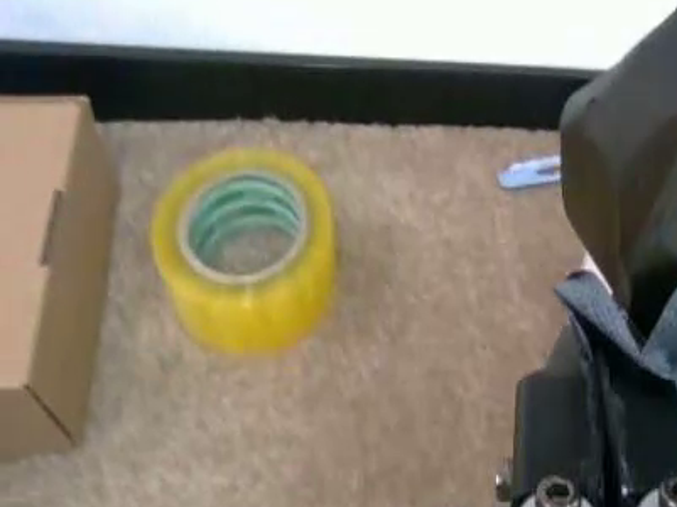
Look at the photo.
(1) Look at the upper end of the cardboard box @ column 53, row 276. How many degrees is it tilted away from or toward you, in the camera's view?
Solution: away by 33 deg
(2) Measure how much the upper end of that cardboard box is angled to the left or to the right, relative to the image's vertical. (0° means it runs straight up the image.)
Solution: right by 5 deg
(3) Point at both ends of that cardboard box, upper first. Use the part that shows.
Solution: column 67, row 93 and column 39, row 458
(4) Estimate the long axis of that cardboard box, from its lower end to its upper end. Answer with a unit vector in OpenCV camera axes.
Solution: (-0.08, -0.83, 0.55)
